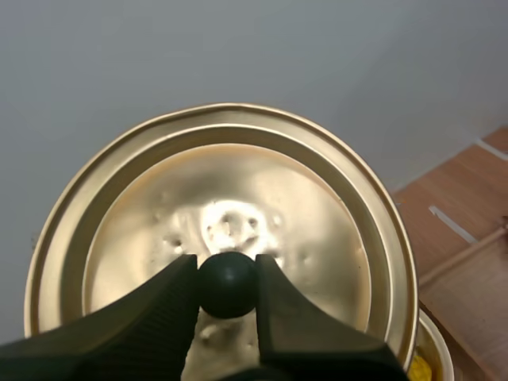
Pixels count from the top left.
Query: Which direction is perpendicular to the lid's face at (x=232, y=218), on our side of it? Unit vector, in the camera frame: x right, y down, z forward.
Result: [0.02, -0.19, -0.98]
